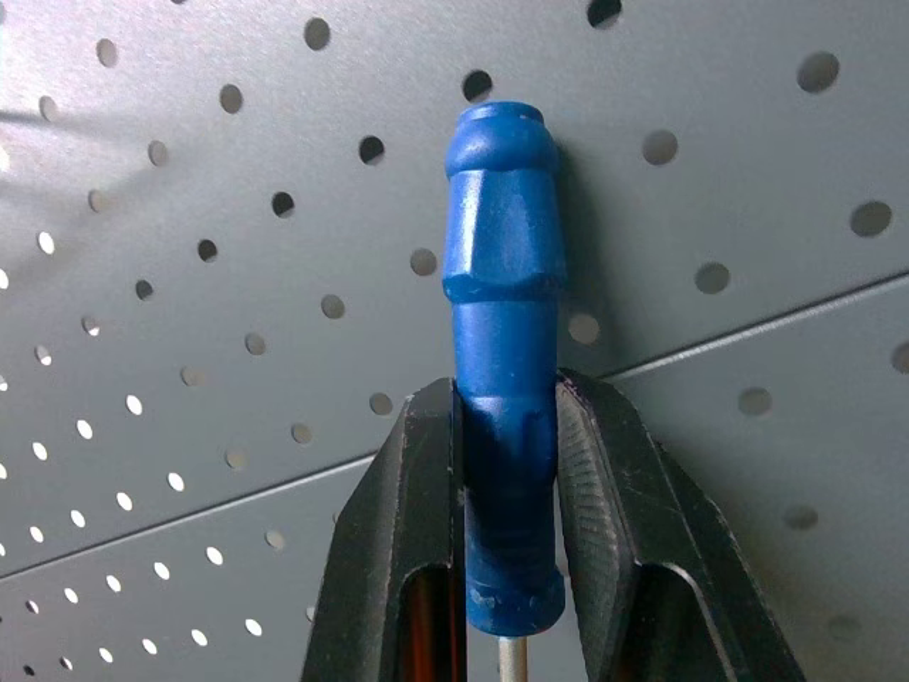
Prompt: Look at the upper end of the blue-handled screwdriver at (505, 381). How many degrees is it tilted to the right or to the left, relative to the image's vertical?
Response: 2° to the left

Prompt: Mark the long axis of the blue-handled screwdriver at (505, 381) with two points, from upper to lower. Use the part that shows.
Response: (496, 102) and (514, 678)

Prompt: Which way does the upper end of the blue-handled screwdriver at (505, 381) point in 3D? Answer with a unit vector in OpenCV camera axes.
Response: (-0.04, -1.00, -0.04)

